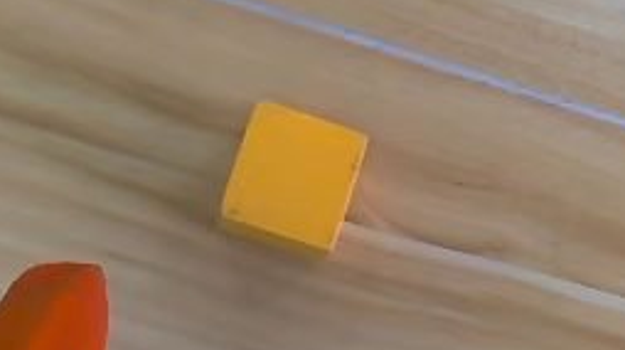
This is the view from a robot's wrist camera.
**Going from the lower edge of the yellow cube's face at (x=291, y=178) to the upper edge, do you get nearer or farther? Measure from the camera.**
farther

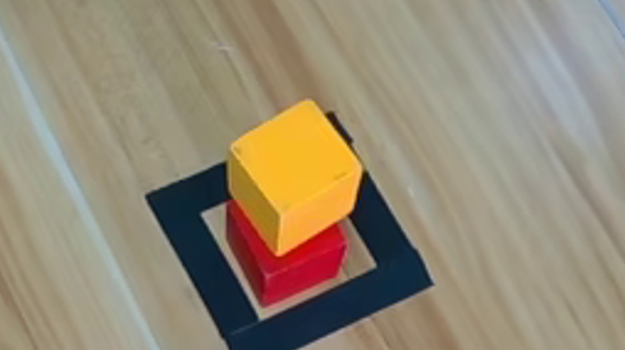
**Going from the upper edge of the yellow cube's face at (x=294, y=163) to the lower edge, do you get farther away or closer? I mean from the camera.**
closer

